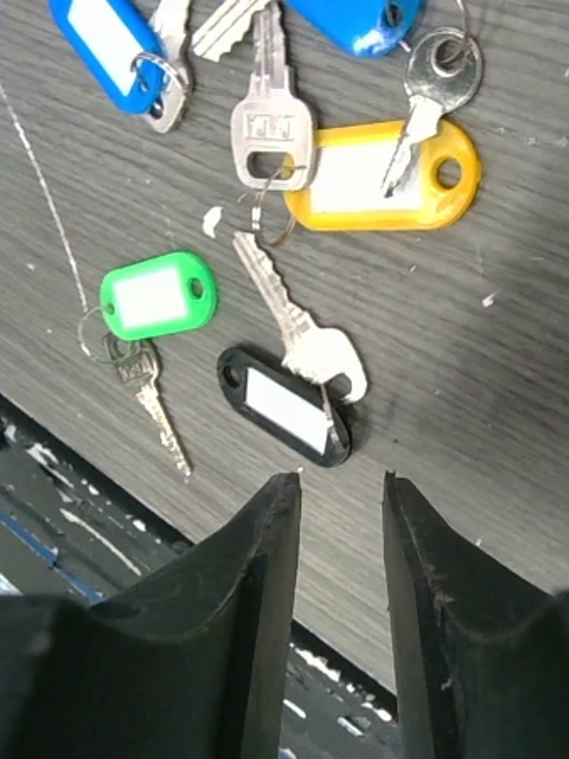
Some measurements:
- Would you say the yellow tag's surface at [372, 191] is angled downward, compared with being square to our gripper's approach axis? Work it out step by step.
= Normal (right, down, forward): [-0.63, 0.27, -0.72]
Fingers: [0.07, -0.74, 0.67]
Result: no
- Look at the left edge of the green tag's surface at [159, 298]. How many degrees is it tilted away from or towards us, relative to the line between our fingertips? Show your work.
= Normal (right, down, forward): [-0.59, 0.28, -0.76]
Line between the fingertips: [0.99, 0.00, -0.10]
Result: 31 deg away from us
